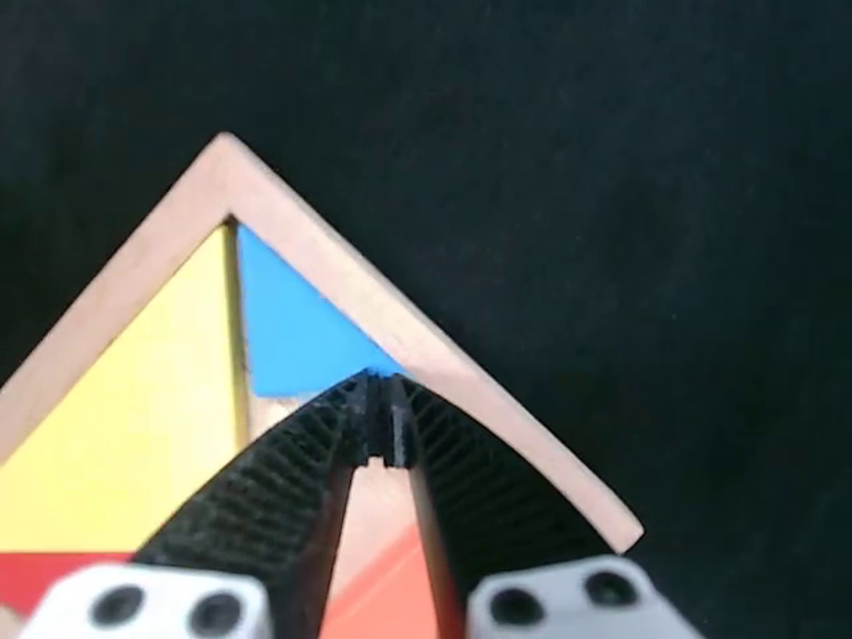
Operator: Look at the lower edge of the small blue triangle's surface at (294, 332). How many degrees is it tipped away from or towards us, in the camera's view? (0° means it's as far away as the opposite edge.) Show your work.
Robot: Normal (right, down, forward): x=0.03, y=0.23, z=-0.97
Result: 15° away.
